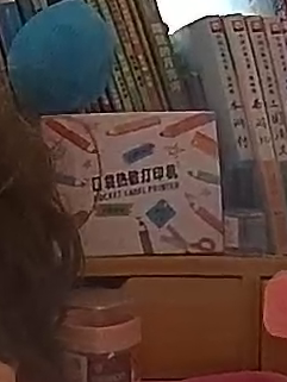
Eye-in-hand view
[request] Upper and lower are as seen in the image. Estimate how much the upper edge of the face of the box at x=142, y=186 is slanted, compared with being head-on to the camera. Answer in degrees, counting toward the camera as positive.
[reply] -1
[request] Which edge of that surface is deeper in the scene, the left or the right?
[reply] the right edge
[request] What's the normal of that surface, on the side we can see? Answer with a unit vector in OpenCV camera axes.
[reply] [0.18, -0.01, -0.98]
